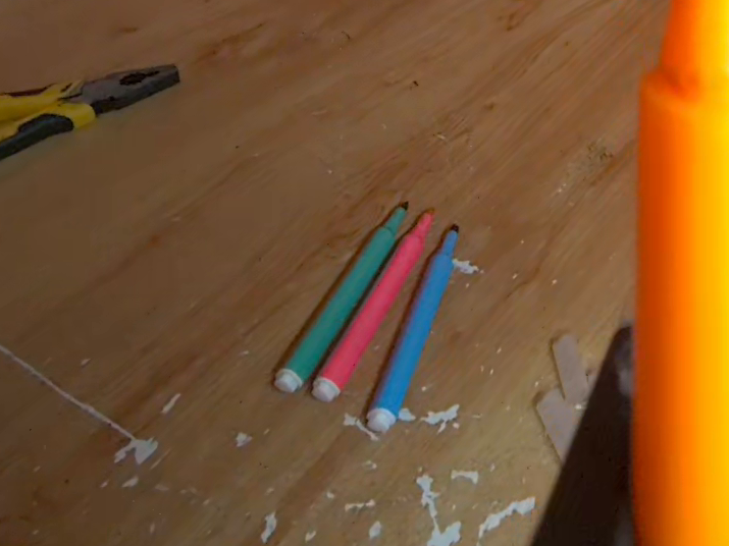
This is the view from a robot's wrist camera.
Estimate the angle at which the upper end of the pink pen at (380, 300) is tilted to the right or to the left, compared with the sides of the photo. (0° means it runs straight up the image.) 31° right
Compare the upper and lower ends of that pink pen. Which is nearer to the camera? lower
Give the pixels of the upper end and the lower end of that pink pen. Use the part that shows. (432, 213) and (319, 399)
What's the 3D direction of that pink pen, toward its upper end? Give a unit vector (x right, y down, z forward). x=0.48, y=-0.75, z=0.46
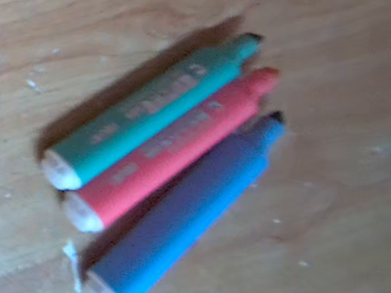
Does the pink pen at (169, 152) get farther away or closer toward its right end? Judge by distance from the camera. farther away
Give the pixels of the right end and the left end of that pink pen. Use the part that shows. (278, 71) and (73, 223)
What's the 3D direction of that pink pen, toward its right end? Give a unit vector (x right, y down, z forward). x=0.59, y=-0.56, z=0.58
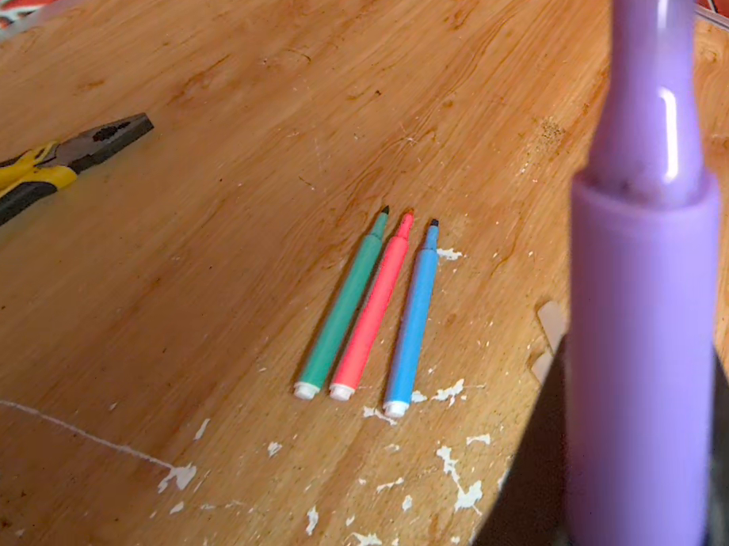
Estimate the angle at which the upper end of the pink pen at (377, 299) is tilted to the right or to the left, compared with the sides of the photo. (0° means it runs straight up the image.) 21° right
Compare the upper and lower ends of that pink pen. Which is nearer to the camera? lower
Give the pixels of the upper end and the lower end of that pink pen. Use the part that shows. (410, 212) and (339, 401)
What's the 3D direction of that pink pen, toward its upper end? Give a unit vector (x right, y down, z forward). x=0.31, y=-0.88, z=0.35
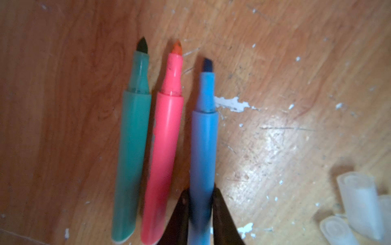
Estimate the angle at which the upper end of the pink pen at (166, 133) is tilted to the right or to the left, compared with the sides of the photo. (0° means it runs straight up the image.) 8° right
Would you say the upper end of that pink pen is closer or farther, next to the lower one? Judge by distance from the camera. closer
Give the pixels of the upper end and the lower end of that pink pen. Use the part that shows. (178, 41) and (151, 244)
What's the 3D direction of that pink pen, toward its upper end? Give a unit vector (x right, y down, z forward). x=0.18, y=-0.95, z=-0.25
